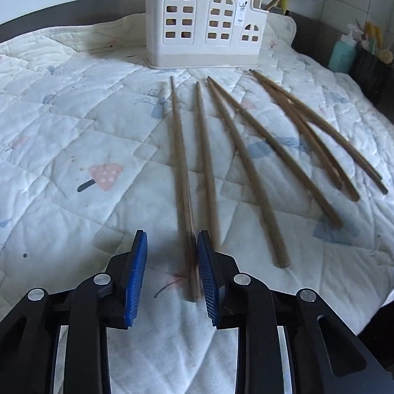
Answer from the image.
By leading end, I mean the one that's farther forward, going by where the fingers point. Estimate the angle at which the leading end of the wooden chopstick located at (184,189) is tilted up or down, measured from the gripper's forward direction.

37° up.

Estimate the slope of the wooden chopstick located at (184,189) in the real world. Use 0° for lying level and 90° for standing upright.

1°.

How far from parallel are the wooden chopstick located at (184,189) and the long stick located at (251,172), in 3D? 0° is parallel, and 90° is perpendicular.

4°.

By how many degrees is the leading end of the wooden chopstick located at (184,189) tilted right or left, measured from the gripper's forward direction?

3° left.

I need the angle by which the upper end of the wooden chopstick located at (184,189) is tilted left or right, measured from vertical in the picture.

6° left.

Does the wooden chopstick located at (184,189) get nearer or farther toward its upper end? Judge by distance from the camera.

Farther.

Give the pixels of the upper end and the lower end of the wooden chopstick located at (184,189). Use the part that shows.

(171,76) and (194,301)

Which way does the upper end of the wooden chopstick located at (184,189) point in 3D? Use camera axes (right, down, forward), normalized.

x=-0.11, y=-0.83, z=0.55

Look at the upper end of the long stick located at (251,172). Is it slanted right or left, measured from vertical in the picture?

Left.

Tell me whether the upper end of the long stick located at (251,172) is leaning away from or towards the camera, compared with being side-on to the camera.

Away.

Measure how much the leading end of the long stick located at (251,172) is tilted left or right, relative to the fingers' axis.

8° left.

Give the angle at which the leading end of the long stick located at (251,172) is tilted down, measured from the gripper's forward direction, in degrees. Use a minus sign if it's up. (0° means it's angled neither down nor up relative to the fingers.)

-37

